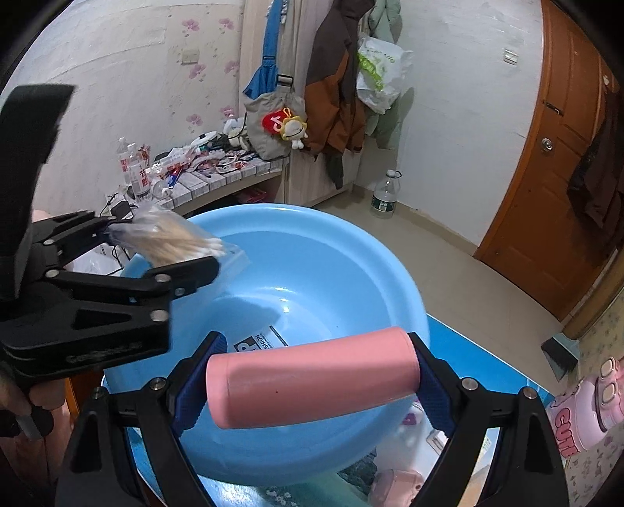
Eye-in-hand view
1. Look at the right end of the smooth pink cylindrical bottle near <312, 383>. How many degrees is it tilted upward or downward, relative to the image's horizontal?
12 degrees up.
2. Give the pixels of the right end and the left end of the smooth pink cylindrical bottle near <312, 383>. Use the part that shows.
<415, 354> and <206, 397>
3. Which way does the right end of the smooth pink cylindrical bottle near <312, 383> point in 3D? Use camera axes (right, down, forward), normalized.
[0.97, -0.14, 0.18]
